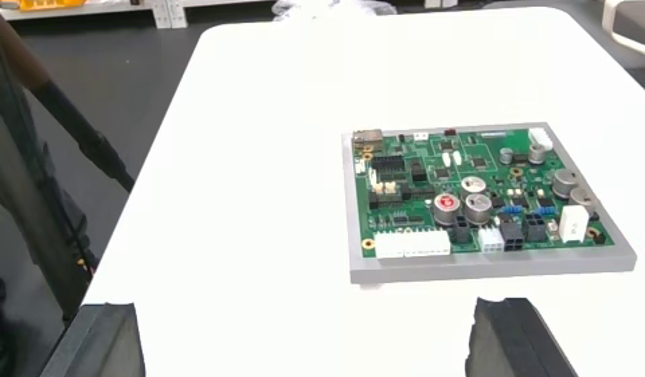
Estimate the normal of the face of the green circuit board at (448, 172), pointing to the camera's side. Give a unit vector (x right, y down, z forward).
[-0.04, -0.74, -0.67]

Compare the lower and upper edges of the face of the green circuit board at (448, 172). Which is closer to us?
Lower

